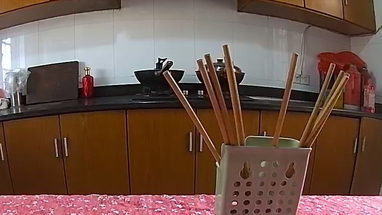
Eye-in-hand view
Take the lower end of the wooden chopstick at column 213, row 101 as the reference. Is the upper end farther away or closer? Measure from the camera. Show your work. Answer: Ends: upper column 199, row 59; lower column 227, row 144
Axis, lower to upper (right, down, forward): [-0.32, -0.85, -0.42]
Result: closer
